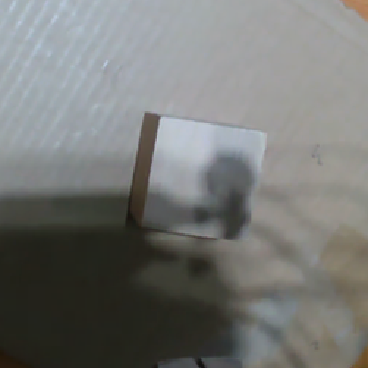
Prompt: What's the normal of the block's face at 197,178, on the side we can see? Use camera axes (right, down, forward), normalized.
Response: (0.23, 0.12, -0.97)

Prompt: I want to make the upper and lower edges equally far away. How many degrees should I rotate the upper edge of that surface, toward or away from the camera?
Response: Turn it away from the camera by 6 degrees.

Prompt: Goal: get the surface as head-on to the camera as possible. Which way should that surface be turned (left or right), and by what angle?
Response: Turn it left by 14 degrees.

